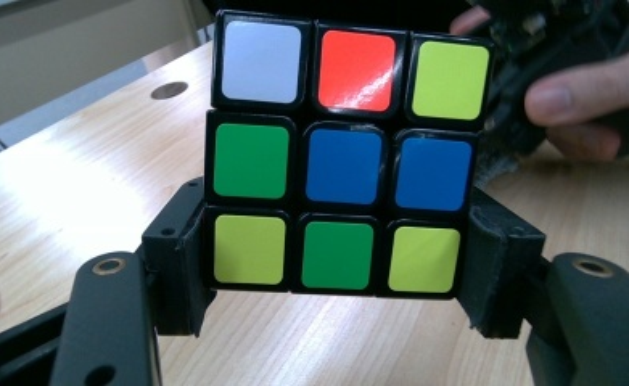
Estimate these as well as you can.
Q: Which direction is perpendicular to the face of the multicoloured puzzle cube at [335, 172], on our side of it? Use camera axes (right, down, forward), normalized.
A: [0.07, 0.13, -0.99]
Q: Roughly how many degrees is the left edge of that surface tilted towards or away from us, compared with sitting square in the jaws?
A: away by 1 degree
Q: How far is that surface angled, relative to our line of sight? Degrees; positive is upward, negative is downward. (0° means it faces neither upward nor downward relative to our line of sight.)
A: -4
